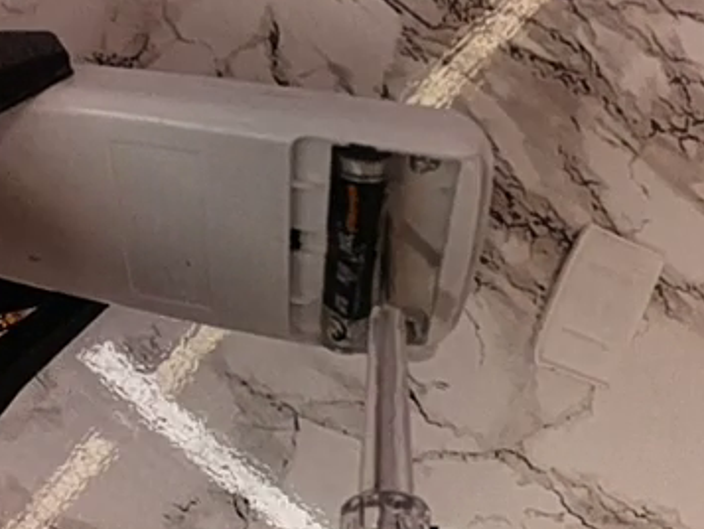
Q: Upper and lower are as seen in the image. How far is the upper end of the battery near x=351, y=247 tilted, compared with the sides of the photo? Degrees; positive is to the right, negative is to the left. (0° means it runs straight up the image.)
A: 5
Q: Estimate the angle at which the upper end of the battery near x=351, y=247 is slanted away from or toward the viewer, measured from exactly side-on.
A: Toward the viewer by 37 deg.
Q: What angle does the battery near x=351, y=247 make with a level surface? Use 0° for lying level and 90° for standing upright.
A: 30 deg.
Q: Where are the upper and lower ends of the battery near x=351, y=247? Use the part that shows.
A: x=361, y=146 and x=342, y=349
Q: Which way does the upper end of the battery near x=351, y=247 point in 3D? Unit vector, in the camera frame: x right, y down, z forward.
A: x=0.07, y=-0.79, z=-0.61
